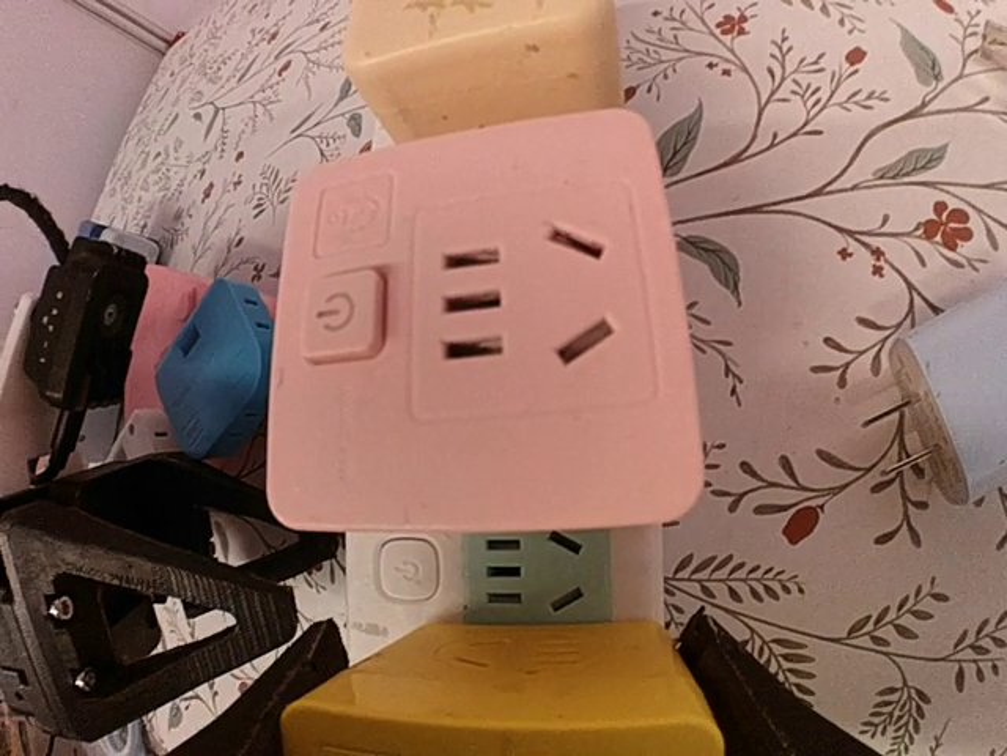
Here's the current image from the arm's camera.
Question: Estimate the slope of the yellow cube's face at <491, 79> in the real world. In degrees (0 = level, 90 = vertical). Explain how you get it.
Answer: Normal (right, down, forward): (0.05, 0.94, -0.34)
Up: (-0.49, -0.21, -0.84)
Result: 86 degrees

